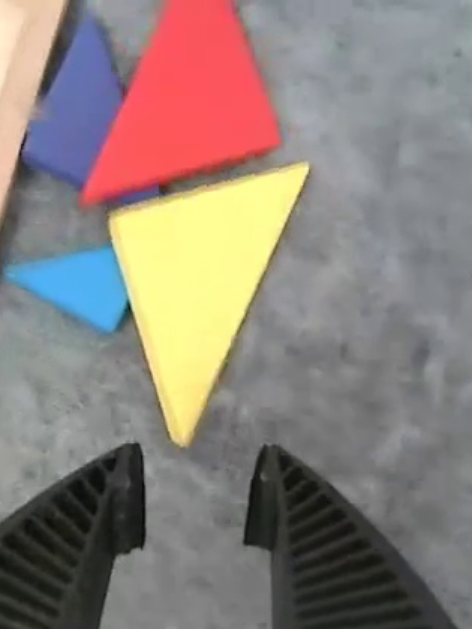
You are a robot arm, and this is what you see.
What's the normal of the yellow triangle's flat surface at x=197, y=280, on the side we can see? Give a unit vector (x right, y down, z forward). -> x=0.37, y=-0.06, z=-0.93
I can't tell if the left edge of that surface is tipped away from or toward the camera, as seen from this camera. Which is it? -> Toward
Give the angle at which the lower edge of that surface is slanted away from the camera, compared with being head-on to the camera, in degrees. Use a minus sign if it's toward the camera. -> -7
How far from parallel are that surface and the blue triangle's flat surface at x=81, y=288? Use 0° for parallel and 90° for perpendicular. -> 2 degrees
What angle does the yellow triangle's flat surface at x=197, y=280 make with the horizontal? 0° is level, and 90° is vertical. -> 5 degrees
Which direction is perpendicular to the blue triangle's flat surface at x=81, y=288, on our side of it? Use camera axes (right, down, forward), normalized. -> x=0.33, y=-0.07, z=-0.94
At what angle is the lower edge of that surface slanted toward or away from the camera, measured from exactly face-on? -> Toward by 6 degrees
